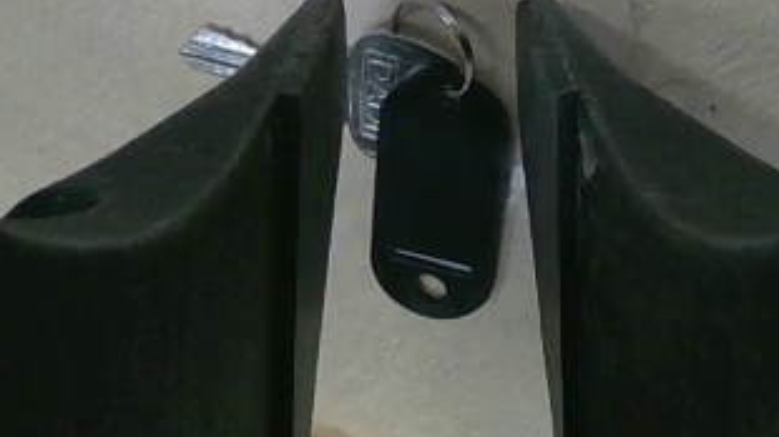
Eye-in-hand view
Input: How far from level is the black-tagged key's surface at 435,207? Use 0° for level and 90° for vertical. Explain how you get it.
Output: Normal (right, down, forward): (-0.28, 0.52, -0.81)
Up: (-0.35, 0.51, -0.78)
Result: 4°
